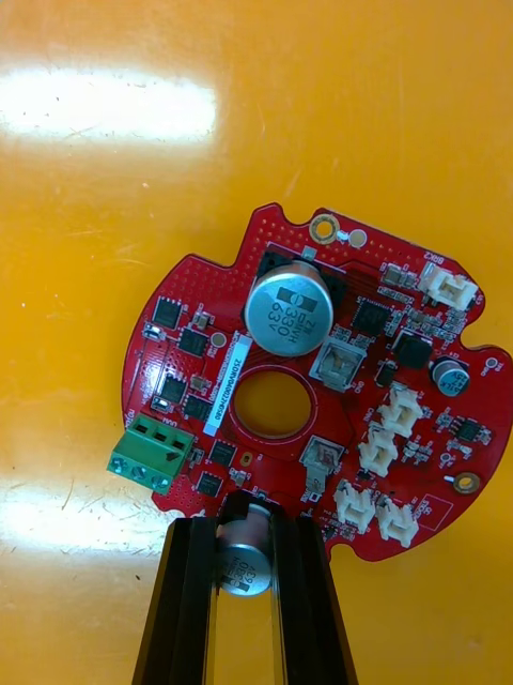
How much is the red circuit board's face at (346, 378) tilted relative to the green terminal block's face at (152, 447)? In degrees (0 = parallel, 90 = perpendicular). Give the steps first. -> Normal (right, down, forward): (-0.04, 0.25, -0.97)
Other normal: (0.32, -0.65, -0.68)
Result: 61 degrees.
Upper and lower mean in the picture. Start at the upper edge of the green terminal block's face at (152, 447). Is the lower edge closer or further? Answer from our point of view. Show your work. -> Normal (right, down, forward): (0.32, -0.65, -0.68)
Result: Closer.
